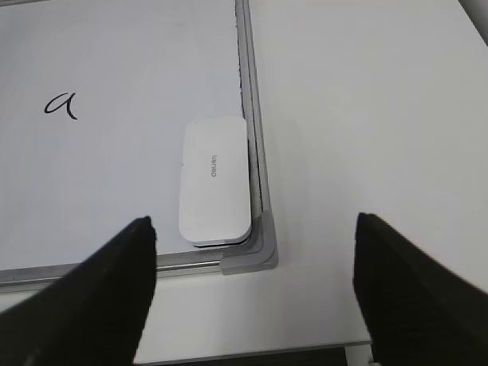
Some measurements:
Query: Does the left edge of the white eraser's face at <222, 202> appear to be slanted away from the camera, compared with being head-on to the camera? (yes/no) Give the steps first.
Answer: Normal (right, down, forward): (-0.13, -0.56, -0.82)
Result: Yes
